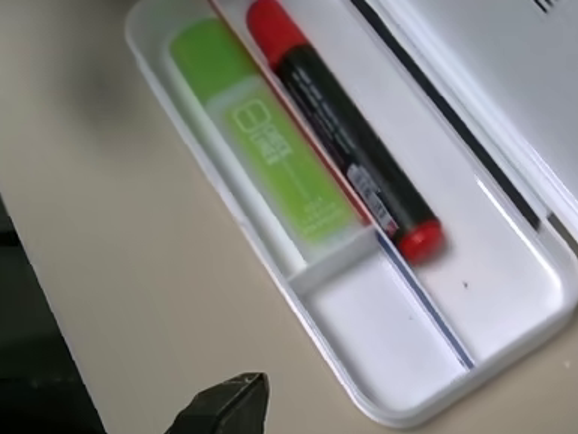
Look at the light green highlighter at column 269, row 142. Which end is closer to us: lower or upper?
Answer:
Lower
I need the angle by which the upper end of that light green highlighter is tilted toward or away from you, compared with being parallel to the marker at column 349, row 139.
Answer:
0°
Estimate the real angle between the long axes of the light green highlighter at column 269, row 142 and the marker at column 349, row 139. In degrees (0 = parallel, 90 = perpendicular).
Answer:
1°
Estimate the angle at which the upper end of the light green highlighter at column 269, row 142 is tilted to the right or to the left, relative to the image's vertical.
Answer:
34° left
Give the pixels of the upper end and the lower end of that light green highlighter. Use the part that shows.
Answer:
column 190, row 26 and column 337, row 243
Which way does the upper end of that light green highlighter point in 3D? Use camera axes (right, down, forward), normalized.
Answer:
[-0.47, -0.72, 0.51]
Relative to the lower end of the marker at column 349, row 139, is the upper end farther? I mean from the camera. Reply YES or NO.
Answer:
YES
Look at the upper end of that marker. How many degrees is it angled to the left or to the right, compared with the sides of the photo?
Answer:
37° left
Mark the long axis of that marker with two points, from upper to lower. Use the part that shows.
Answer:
column 250, row 6 and column 435, row 254
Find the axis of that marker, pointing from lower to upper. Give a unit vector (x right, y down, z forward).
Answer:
[-0.48, -0.71, 0.51]
